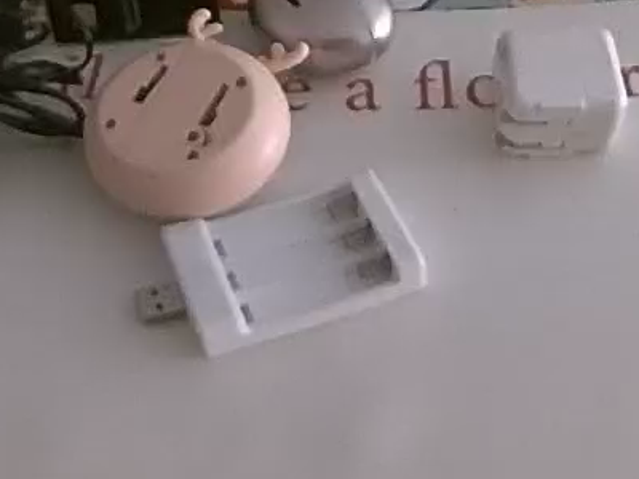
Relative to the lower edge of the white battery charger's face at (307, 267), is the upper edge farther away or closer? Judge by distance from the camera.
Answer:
farther away
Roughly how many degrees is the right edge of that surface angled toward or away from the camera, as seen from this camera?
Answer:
1° toward the camera
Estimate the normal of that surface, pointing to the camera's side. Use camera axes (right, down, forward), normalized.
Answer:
(-0.01, -0.51, -0.86)
